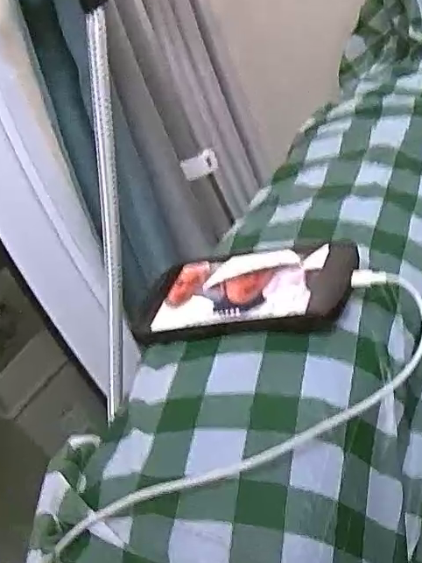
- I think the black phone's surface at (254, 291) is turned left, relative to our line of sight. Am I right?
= yes
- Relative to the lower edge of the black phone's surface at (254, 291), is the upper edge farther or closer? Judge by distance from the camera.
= farther
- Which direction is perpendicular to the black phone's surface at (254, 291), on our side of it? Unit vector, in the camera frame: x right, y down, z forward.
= x=-0.37, y=-0.78, z=-0.51
